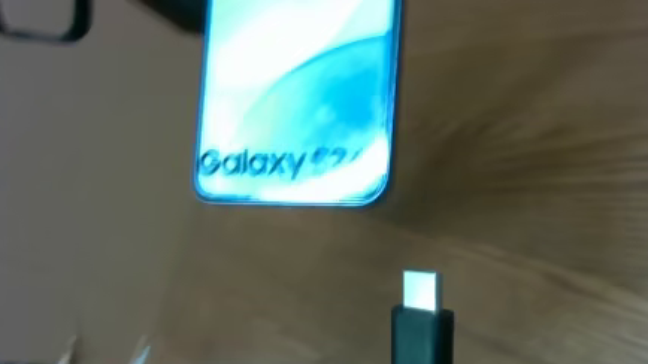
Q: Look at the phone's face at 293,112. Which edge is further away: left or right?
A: left
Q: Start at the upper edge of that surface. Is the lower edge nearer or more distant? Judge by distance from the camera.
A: nearer
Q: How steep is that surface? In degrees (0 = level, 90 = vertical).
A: 28 deg
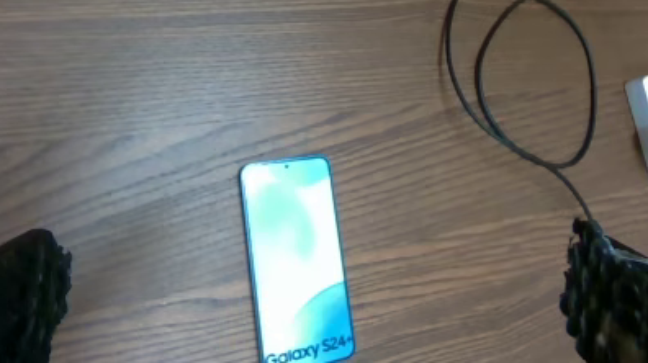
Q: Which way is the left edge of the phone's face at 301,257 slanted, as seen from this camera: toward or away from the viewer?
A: toward
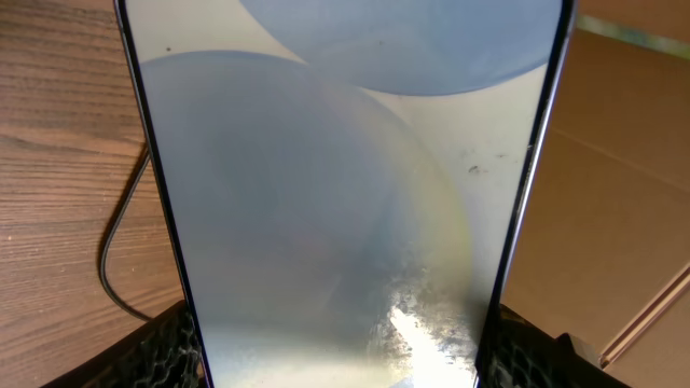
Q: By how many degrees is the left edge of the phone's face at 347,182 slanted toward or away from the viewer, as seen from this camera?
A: 3 deg away
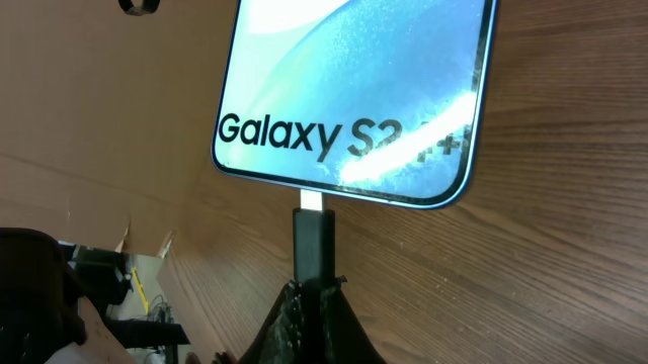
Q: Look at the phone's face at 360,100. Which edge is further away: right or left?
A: left
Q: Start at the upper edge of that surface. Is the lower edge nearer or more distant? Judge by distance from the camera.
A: nearer
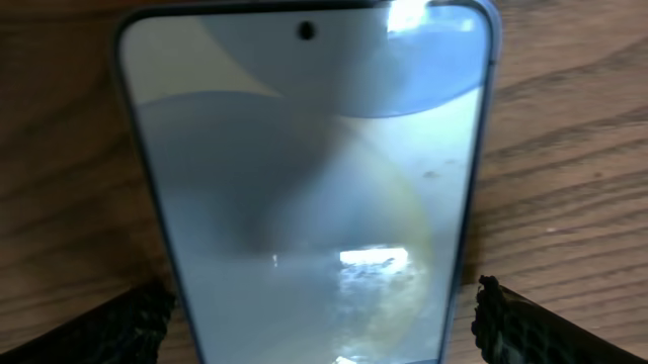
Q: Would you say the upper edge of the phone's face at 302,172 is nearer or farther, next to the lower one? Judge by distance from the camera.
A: nearer
